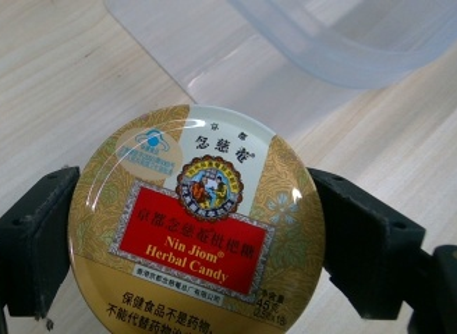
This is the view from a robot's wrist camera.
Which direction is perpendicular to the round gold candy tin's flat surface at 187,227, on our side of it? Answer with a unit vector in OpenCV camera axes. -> [0.21, -0.09, -0.97]
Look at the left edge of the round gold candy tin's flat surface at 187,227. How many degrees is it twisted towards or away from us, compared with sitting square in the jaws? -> 0 degrees
